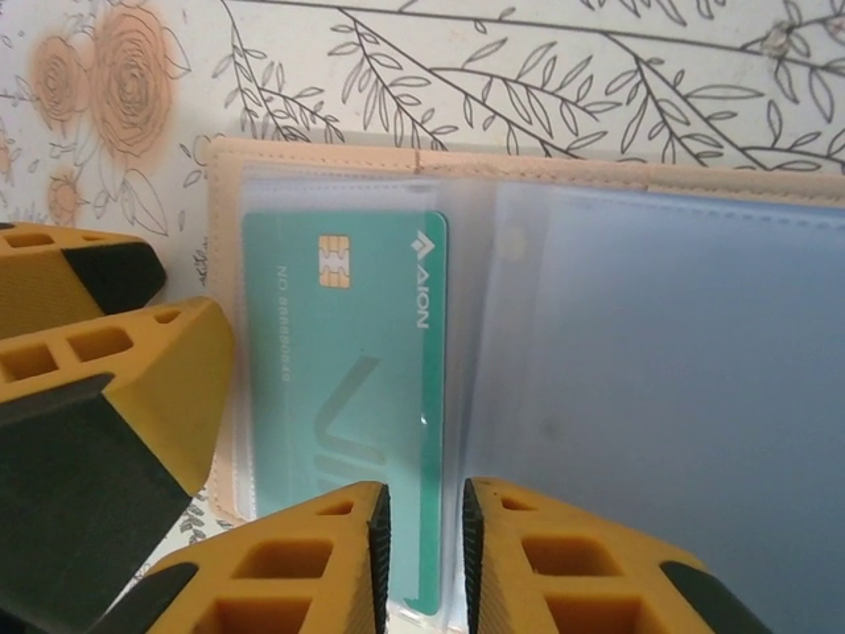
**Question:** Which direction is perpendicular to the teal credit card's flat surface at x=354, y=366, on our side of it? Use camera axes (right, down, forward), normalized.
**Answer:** x=-0.51, y=0.13, z=-0.85

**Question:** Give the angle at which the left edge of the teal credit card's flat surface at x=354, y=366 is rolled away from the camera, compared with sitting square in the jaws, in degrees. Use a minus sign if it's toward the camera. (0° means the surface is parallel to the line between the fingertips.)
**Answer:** 31

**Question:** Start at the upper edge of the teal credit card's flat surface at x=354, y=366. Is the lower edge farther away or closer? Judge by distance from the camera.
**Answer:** Farther away.

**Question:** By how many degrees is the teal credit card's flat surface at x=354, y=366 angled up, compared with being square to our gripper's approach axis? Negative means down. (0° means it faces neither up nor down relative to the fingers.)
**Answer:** 18

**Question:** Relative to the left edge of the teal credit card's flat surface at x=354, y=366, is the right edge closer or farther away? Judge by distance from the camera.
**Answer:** Closer.

